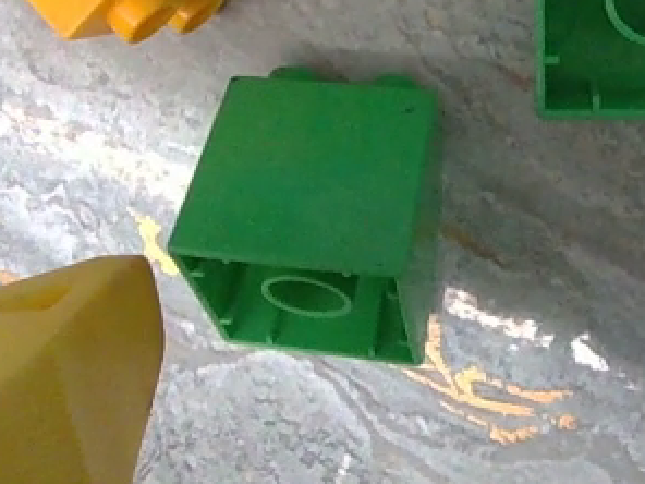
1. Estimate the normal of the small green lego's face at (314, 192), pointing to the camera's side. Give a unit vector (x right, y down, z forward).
(-0.16, -0.42, -0.89)
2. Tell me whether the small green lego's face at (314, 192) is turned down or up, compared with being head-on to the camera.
up
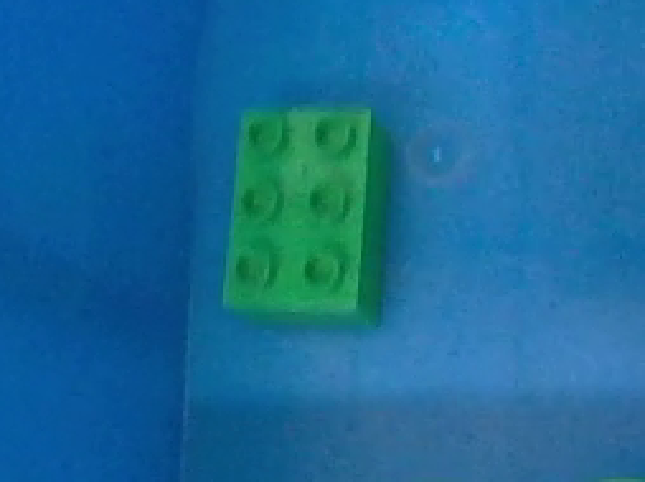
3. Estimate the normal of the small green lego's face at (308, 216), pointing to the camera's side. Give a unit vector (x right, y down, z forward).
(-0.25, -0.27, -0.93)
